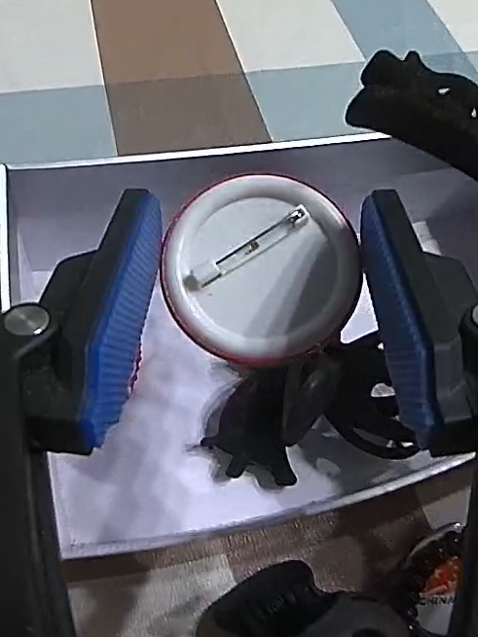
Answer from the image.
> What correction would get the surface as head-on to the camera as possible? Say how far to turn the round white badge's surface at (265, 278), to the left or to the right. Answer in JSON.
{"turn": "left", "degrees": 2}
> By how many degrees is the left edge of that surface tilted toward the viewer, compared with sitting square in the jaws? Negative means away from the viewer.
1
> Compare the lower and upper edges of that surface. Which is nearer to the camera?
The lower edge.
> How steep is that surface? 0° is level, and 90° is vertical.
15 deg.
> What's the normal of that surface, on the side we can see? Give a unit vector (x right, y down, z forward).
[0.00, -0.16, -0.99]
